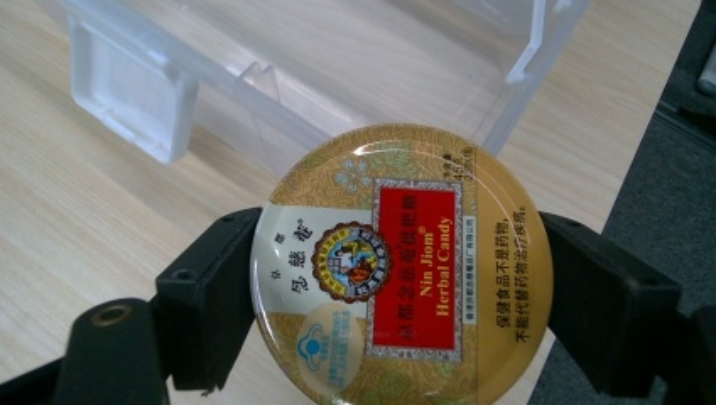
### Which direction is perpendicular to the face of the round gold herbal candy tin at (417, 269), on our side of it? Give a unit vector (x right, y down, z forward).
(-0.01, -0.17, -0.99)

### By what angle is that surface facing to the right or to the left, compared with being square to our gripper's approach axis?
to the left by 1 degree

